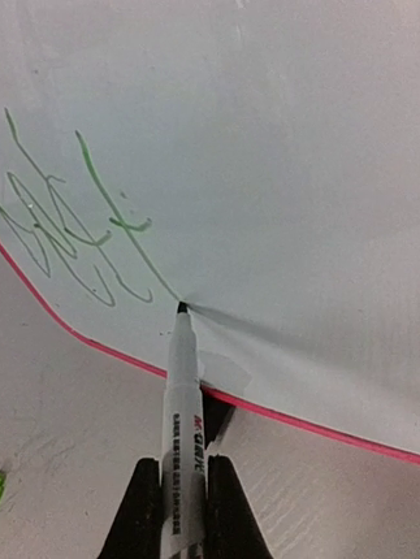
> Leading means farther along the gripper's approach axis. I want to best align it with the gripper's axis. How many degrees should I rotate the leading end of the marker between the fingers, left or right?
0°.
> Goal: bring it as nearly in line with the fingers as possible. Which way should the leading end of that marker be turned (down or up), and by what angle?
0°.
